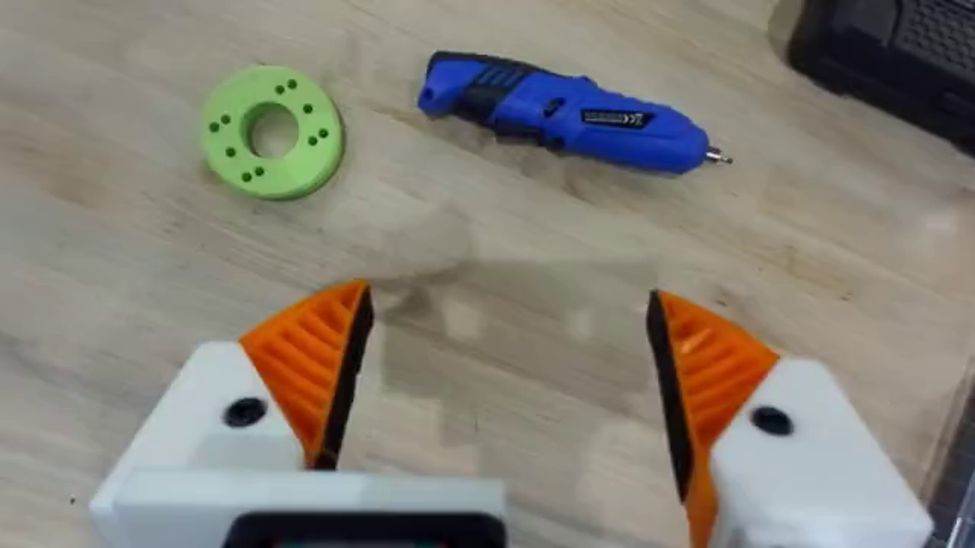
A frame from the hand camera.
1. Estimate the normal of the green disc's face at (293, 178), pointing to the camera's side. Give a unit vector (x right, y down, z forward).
(0.12, -0.02, -0.99)
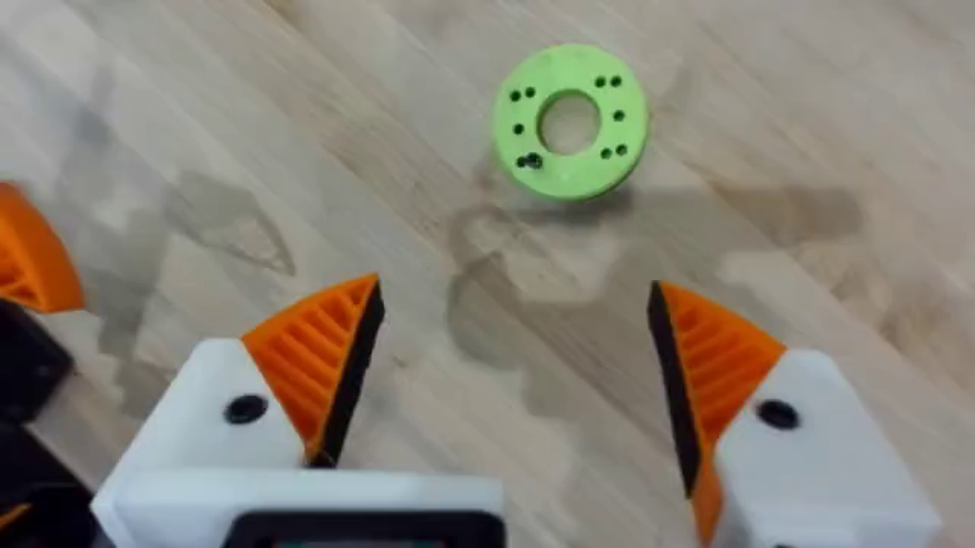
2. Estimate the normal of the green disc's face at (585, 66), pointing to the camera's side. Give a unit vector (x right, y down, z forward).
(-0.17, 0.09, -0.98)
